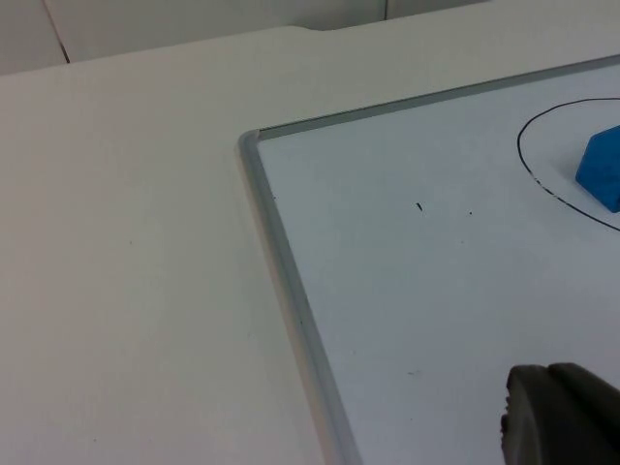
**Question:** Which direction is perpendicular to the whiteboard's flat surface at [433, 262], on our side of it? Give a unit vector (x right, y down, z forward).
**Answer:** [-0.04, -0.67, -0.74]

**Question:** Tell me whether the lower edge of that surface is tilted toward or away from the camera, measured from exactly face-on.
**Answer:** toward

